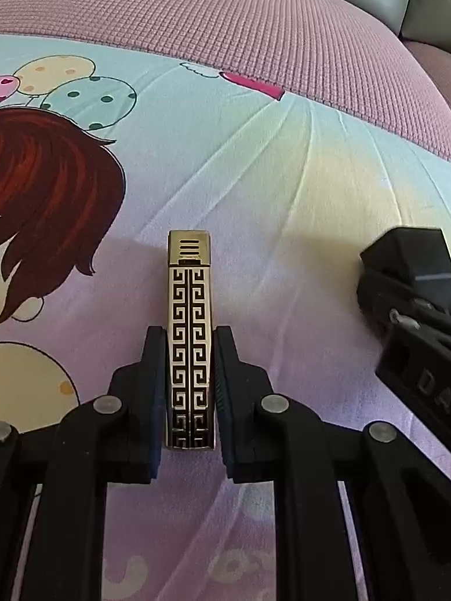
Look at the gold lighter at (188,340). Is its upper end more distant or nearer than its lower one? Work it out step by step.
Ends: upper (189,230); lower (187,449)
Axis, lower to upper (right, down, forward): [-0.04, -0.92, 0.39]
Result: More distant.
